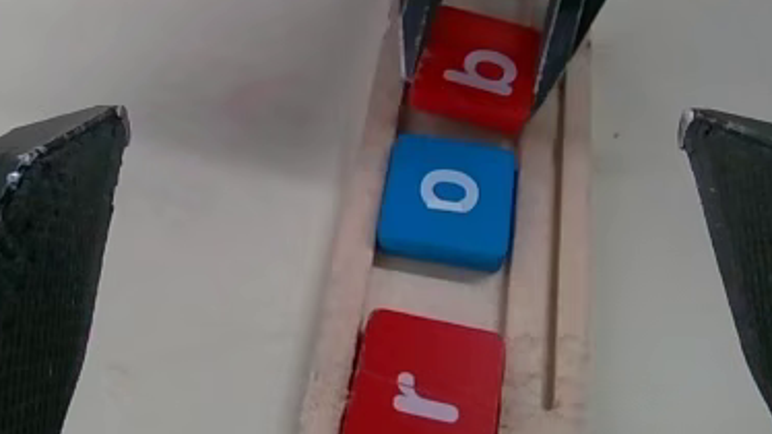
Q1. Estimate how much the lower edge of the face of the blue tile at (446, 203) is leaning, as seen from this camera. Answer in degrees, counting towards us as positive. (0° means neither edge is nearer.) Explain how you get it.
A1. Normal (right, down, forward): [0.03, -0.46, -0.89]
Result: 29

